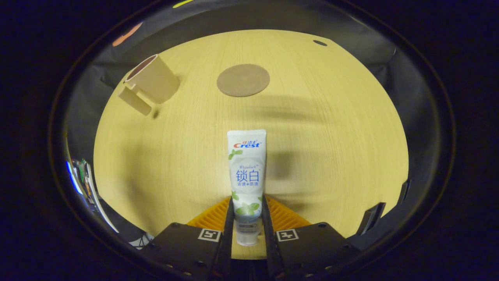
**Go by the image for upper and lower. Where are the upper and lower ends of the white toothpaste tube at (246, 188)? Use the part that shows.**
(244, 129) and (249, 245)

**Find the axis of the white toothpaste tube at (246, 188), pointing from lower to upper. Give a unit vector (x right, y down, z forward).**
x=-0.03, y=-1.00, z=0.06

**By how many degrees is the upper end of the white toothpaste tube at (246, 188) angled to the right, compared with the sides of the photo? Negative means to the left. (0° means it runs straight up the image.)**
-3

